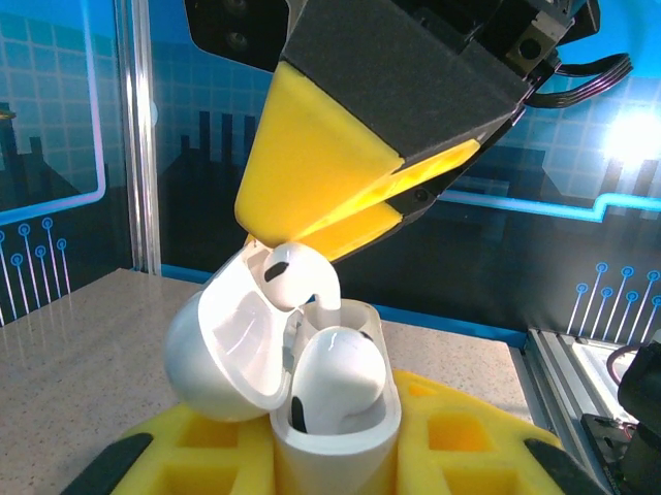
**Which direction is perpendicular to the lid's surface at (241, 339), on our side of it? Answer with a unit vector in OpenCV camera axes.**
x=0.79, y=-0.60, z=-0.14

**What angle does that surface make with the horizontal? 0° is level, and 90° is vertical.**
47 degrees

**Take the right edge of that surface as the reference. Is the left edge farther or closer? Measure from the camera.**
closer

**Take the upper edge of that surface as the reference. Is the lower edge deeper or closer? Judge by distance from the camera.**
closer

